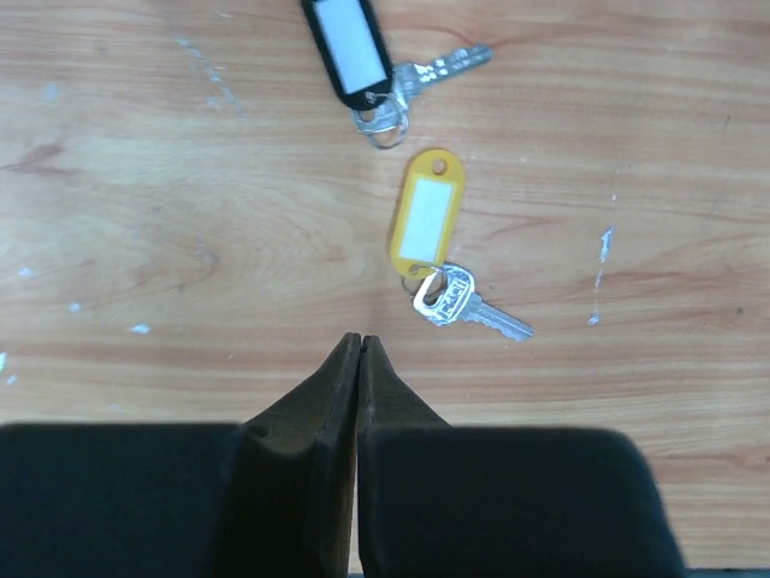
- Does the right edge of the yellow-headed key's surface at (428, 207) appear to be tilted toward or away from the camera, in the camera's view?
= away
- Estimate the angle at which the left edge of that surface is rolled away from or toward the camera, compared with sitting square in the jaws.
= 5° toward
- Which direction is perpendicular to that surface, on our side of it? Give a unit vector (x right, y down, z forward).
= [0.10, 0.25, -0.96]
